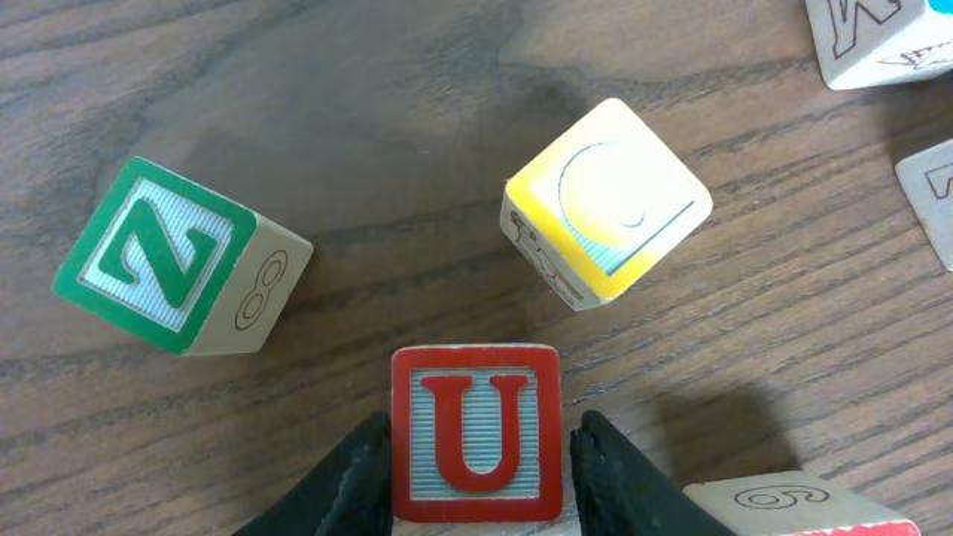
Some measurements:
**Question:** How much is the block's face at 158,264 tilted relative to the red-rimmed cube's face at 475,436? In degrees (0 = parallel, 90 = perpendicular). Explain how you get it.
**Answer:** Normal (right, down, forward): (0.00, -0.13, -0.99)
Other normal: (0.02, -0.20, -0.98)
Result: 4°

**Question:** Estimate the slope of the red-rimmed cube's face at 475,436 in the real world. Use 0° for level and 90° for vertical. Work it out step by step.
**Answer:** Normal (right, down, forward): (0.02, -0.20, -0.98)
Up: (-0.01, -0.14, -0.99)
Result: 4°

